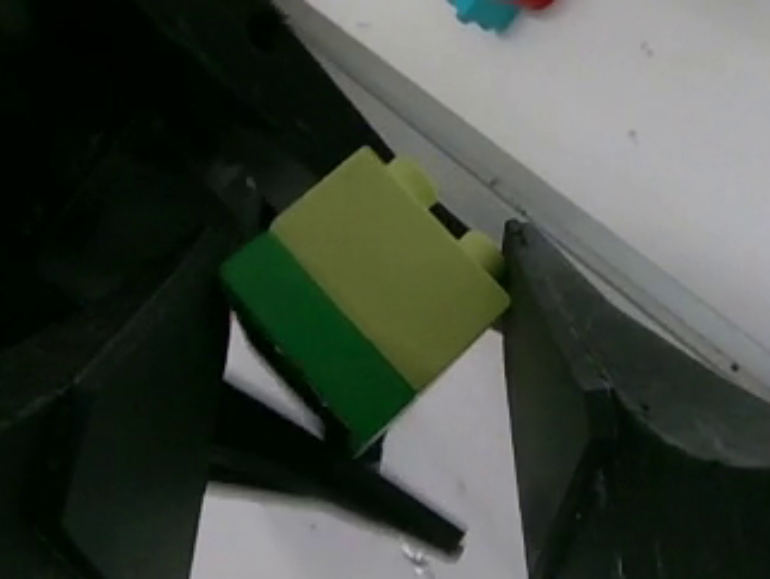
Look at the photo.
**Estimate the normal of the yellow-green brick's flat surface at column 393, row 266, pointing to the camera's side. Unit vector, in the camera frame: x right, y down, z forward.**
[0.03, -0.14, -0.99]

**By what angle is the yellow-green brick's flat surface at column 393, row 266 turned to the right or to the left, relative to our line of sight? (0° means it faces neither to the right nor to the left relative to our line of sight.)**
right by 2°

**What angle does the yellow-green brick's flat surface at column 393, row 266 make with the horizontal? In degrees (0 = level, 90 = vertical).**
55°

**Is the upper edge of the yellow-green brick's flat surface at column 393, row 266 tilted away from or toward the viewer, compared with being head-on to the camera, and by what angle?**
away by 10°

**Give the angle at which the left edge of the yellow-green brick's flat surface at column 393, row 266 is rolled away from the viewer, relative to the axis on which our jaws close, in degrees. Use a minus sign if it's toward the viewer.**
-3

